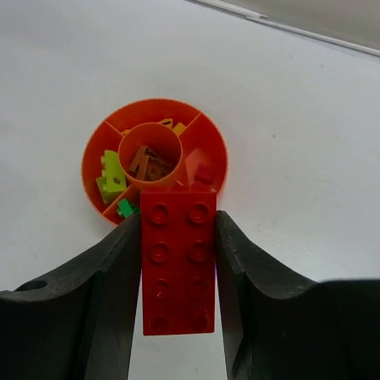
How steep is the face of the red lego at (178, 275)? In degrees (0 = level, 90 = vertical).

28 deg

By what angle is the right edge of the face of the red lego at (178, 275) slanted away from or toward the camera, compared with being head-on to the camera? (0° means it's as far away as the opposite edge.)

0 deg

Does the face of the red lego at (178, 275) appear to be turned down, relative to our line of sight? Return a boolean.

true

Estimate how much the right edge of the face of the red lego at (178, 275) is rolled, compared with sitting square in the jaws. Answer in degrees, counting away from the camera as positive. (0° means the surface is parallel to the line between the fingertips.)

2

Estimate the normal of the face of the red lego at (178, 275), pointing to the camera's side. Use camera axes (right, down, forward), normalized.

(0.03, 0.18, -0.98)

